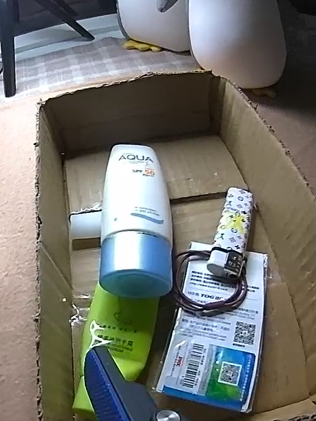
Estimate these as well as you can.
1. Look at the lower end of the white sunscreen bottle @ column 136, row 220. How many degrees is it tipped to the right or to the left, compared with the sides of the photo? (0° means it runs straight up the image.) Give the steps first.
Ends: lower column 137, row 297; upper column 131, row 144
Result: to the right by 2 degrees
